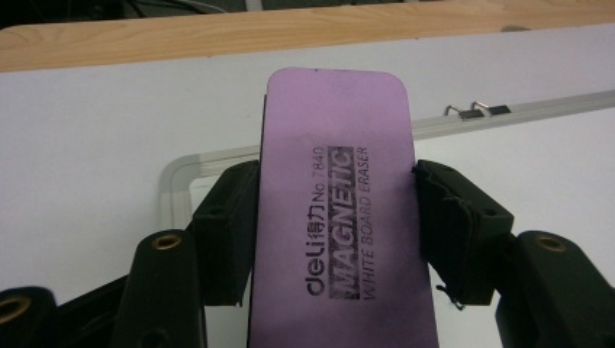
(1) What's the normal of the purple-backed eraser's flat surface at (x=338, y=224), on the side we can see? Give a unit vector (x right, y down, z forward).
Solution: [0.03, -0.40, -0.92]
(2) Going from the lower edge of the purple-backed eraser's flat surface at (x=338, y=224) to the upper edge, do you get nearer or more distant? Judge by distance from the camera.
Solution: More distant
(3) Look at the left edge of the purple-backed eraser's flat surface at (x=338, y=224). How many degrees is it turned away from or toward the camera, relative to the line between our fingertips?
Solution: Toward by 2°
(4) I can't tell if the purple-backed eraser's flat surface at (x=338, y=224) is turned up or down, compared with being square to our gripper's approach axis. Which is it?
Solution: Up
